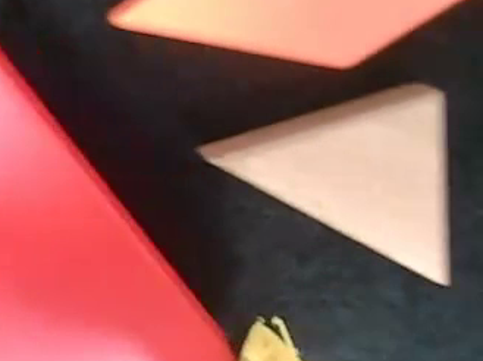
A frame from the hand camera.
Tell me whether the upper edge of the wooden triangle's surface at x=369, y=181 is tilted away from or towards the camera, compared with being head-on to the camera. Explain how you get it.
Normal (right, down, forward): (0.29, 0.37, -0.88)
Result: Towards
